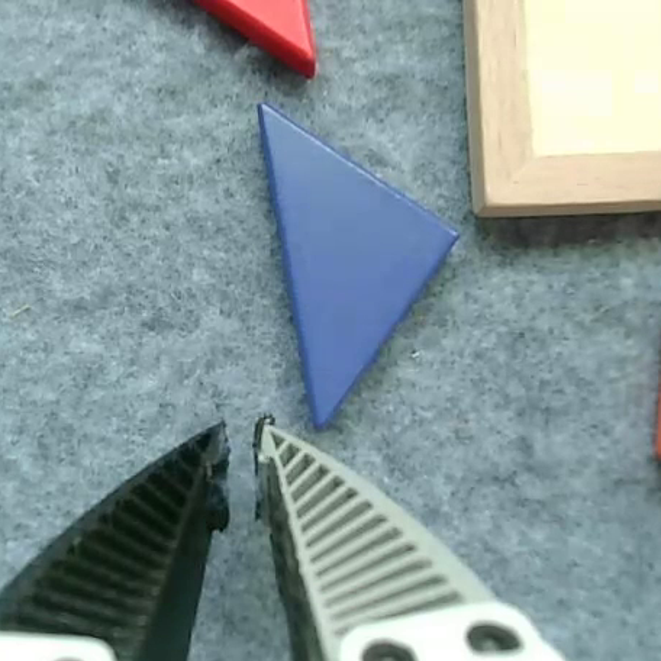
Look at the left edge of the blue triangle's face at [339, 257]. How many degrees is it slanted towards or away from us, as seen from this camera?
3 deg towards

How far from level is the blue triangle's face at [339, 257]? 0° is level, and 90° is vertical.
1 deg

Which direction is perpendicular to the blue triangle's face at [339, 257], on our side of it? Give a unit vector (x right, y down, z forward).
x=0.04, y=-0.07, z=-1.00

